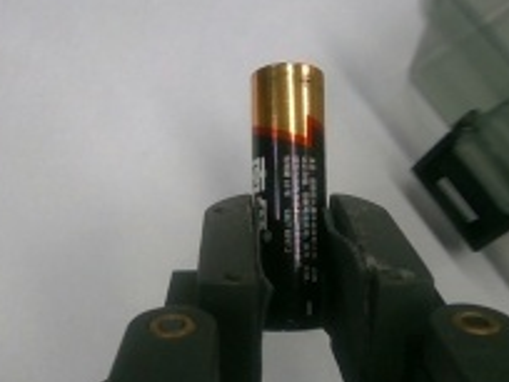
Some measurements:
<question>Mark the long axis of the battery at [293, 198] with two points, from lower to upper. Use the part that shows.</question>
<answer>[298, 328] and [287, 62]</answer>
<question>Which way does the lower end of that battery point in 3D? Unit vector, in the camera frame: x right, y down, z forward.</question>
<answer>[0.05, 1.00, -0.07]</answer>
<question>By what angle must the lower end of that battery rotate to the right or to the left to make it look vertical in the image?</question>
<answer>Turn it 2° left</answer>
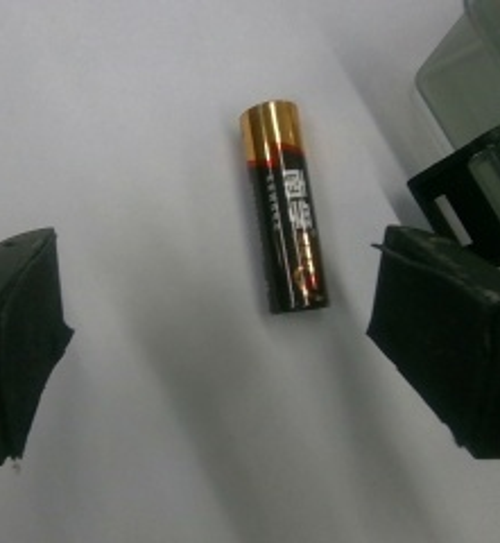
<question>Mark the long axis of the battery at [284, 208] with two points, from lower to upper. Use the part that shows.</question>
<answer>[299, 311] and [268, 101]</answer>
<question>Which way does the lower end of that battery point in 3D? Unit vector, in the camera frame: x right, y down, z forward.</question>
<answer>[0.14, 0.99, -0.07]</answer>
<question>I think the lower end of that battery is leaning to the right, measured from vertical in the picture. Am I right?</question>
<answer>Yes</answer>
